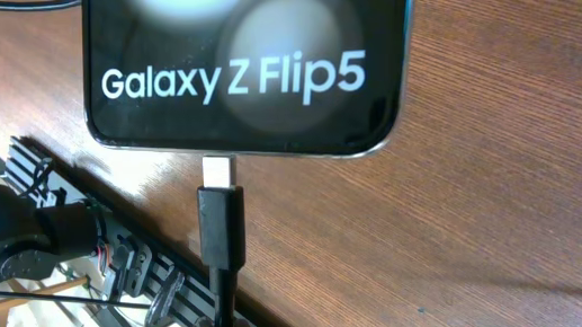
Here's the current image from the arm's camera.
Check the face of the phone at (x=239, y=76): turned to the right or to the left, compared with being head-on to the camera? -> Left
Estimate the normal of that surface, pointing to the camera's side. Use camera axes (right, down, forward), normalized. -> [-0.24, 0.04, -0.97]
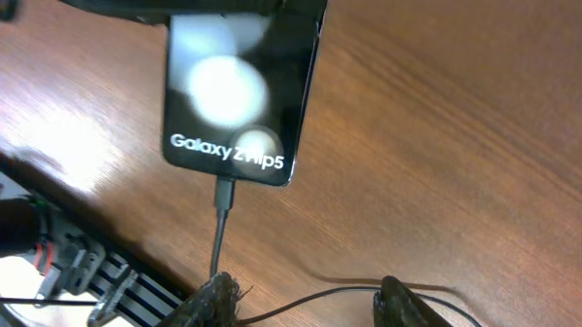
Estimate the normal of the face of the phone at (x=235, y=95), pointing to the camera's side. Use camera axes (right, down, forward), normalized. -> [-0.10, 0.28, -0.96]
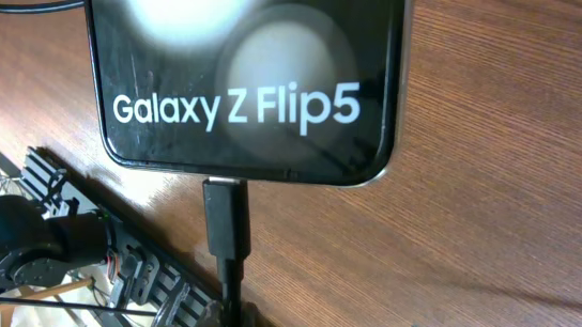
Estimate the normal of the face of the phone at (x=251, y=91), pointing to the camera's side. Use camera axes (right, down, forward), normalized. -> [-0.34, 0.18, -0.93]
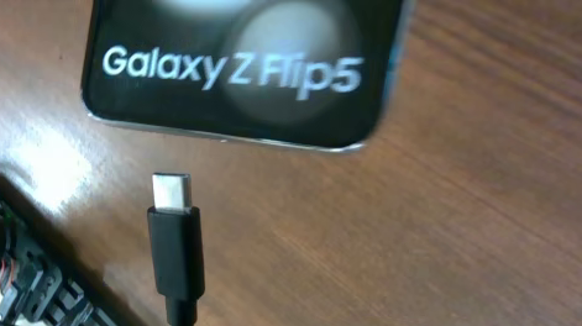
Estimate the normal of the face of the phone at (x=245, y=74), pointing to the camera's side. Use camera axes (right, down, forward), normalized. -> [-0.12, -0.11, -0.99]
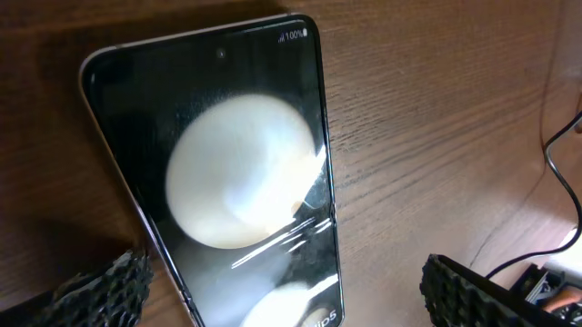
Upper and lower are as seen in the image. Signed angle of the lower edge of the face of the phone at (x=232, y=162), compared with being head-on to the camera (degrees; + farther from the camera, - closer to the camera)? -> 19
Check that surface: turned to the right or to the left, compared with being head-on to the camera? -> Right
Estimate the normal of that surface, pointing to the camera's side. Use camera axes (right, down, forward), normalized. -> [0.55, 0.31, -0.77]
